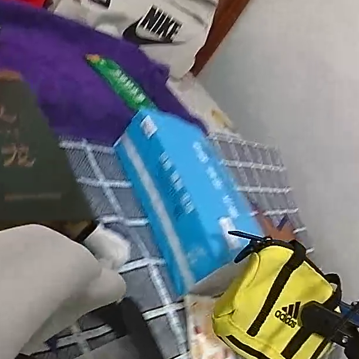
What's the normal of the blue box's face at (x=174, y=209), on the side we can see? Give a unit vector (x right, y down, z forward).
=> x=-0.65, y=-0.08, z=-0.75
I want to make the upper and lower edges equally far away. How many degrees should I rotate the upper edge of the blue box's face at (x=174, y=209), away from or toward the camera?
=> turn it 3° toward the camera
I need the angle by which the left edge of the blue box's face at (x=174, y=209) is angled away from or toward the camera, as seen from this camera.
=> 42° away
